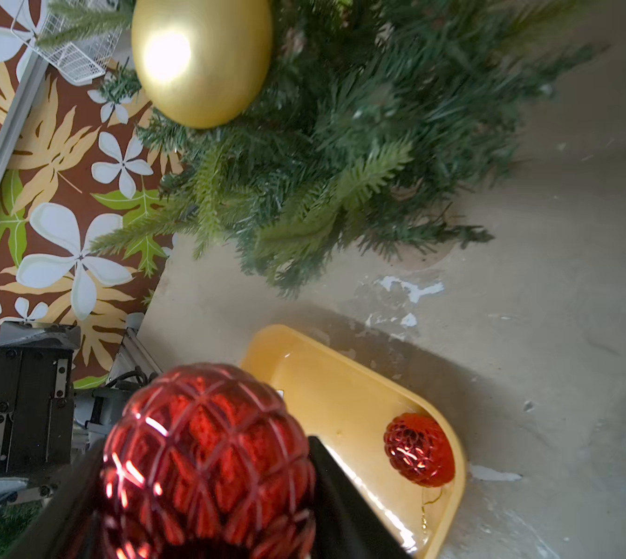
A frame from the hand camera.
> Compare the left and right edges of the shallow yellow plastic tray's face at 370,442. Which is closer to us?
The right edge
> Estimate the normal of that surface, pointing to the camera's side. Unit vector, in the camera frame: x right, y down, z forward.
x=-0.54, y=-0.28, z=-0.80
